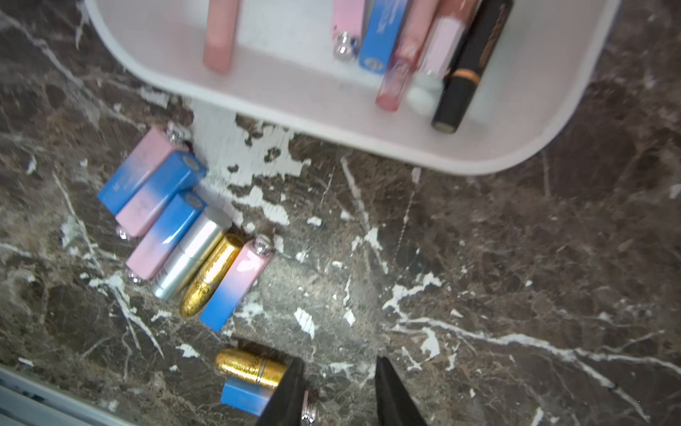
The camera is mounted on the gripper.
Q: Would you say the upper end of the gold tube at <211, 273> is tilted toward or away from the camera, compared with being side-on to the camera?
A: toward
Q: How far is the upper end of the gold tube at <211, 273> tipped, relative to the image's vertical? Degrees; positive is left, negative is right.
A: -33
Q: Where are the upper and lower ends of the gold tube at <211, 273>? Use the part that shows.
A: <236, 235> and <184, 316>
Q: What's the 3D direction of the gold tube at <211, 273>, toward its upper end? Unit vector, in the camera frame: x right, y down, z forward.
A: x=0.60, y=-0.79, z=-0.11
